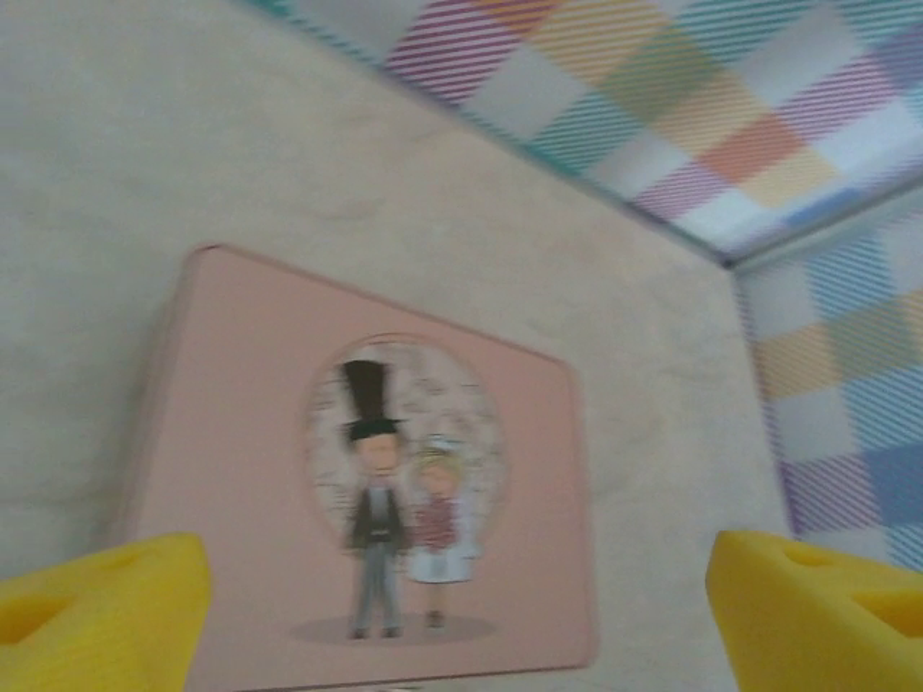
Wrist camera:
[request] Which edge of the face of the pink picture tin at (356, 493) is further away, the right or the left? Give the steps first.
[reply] Normal (right, down, forward): [0.61, -0.32, -0.73]
Result: Right
